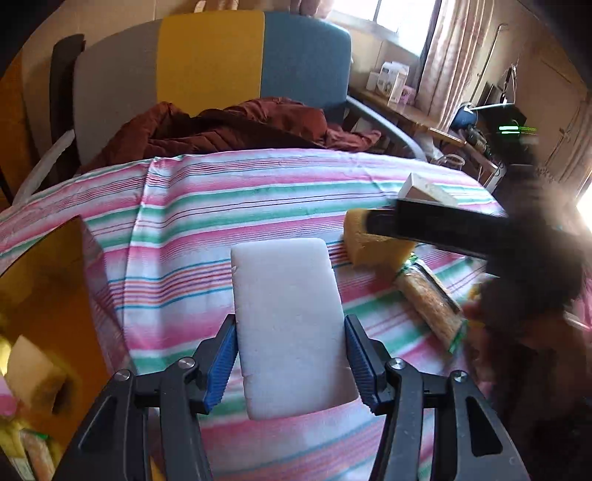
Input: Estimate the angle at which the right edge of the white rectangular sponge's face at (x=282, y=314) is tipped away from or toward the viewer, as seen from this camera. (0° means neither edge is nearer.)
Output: Away by 4°.
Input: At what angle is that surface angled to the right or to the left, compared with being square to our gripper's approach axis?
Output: Right by 7°.
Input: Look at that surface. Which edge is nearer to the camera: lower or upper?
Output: Lower.
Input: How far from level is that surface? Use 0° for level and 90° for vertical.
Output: 10°.
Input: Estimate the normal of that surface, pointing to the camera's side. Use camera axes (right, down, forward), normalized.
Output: x=0.12, y=-0.52, z=-0.85
